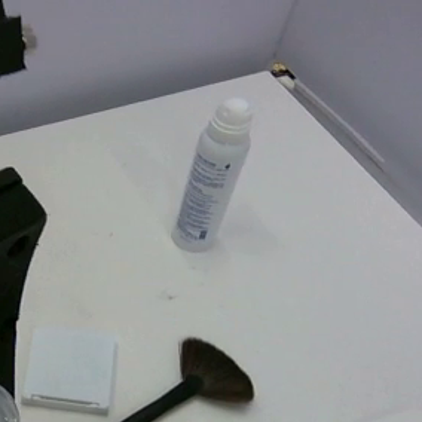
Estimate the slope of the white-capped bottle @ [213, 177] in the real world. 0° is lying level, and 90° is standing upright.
87 deg
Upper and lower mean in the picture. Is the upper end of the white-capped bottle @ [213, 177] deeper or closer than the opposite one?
closer
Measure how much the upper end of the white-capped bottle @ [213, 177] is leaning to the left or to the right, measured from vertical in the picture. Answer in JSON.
{"direction": "right", "degrees": 19}
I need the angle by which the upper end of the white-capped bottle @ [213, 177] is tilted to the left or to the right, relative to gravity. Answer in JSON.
{"direction": "none", "degrees": 0}
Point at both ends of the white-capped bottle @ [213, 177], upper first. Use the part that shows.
[240, 99] and [188, 250]
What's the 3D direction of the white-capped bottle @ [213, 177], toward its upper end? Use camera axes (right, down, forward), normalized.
x=0.23, y=-0.74, z=-0.63
